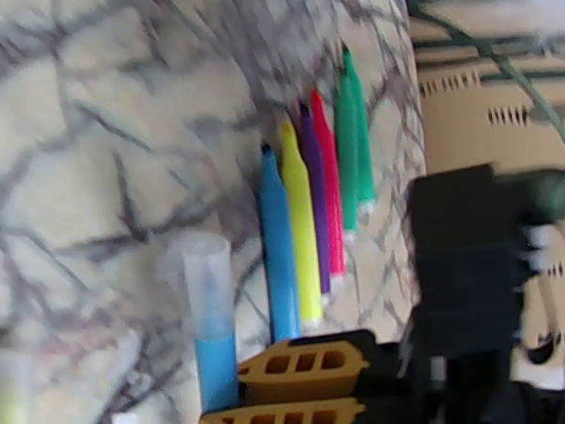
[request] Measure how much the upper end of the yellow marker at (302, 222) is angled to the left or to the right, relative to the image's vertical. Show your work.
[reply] Ends: upper (285, 119); lower (313, 324)
Result: left by 8°
